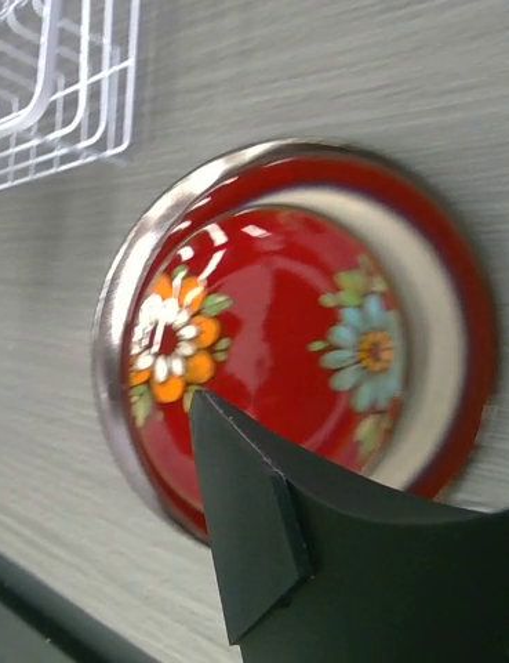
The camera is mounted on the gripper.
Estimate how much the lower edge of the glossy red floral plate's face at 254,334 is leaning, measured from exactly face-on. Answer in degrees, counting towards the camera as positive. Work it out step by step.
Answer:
Normal (right, down, forward): [-0.49, -0.12, -0.86]
Result: 8
